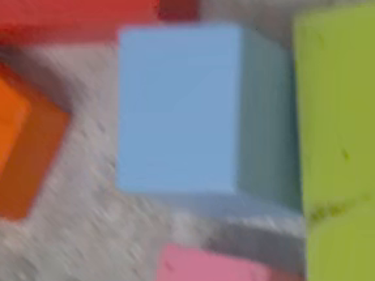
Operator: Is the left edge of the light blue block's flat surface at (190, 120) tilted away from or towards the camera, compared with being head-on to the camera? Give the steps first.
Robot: Normal (right, down, forward): x=-0.59, y=-0.18, z=-0.78
Result: away from the camera
